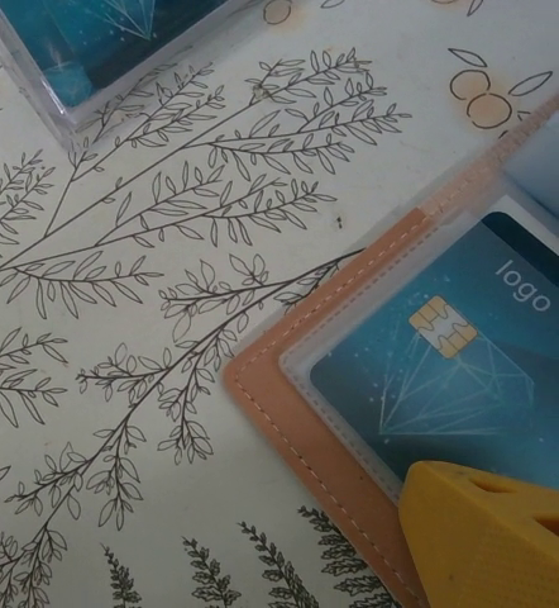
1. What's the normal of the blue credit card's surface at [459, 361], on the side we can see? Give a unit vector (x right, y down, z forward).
(0.05, -0.23, -0.97)
